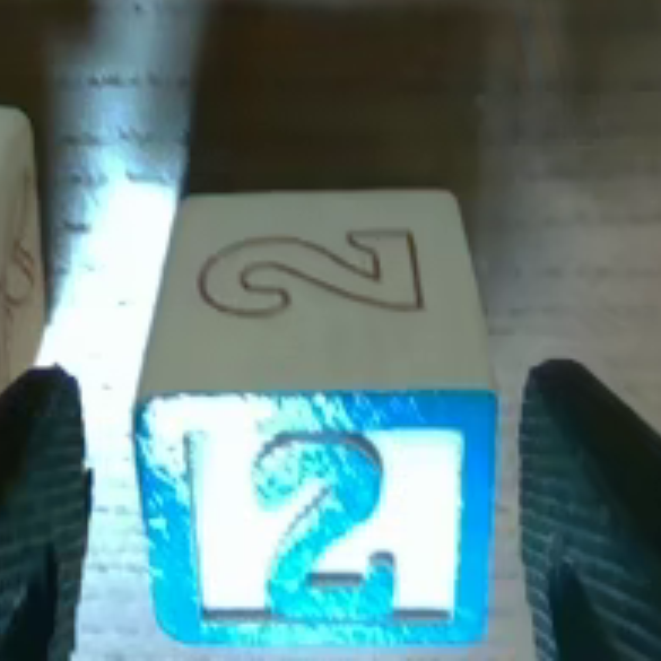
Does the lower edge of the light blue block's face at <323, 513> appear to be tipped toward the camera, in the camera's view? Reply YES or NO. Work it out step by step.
Normal (right, down, forward): [0.00, 0.55, -0.84]
Result: NO

